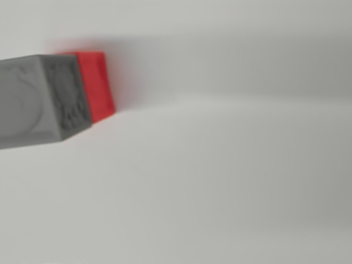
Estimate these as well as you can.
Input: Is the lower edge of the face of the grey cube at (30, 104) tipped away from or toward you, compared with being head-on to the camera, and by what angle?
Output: 8° away from me.
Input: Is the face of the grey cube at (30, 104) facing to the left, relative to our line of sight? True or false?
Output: True.
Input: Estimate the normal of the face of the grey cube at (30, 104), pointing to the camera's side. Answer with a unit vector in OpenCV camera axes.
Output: [-0.15, 0.17, -0.97]
